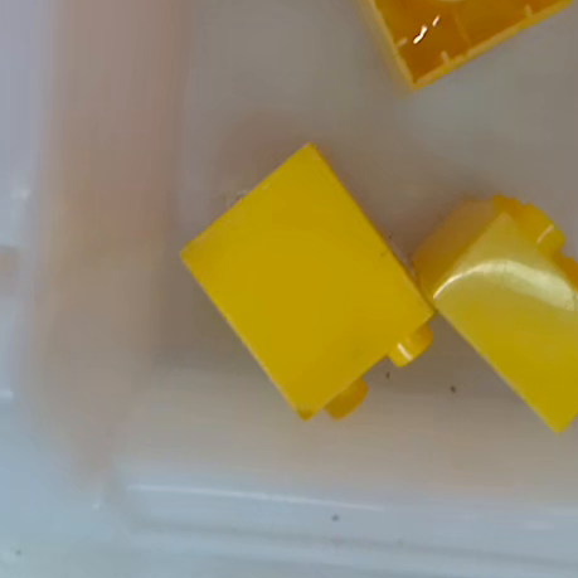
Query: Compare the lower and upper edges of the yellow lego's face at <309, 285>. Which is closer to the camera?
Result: the upper edge
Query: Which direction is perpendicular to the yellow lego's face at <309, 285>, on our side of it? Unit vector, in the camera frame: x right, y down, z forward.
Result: x=-0.08, y=0.17, z=-0.98
